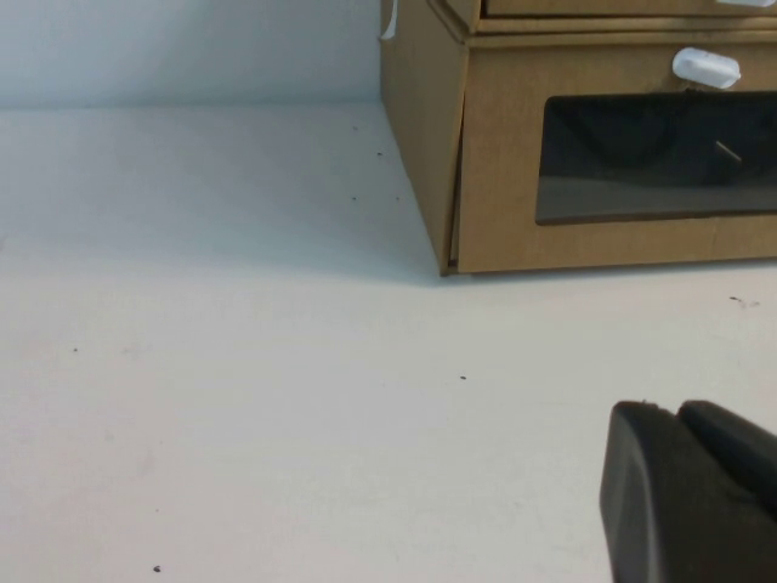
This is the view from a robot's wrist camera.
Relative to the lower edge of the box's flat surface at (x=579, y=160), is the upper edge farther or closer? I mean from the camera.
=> Closer
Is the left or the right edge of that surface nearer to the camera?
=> Left
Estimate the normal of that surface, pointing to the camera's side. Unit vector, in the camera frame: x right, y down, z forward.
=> (0.12, 0.55, -0.82)
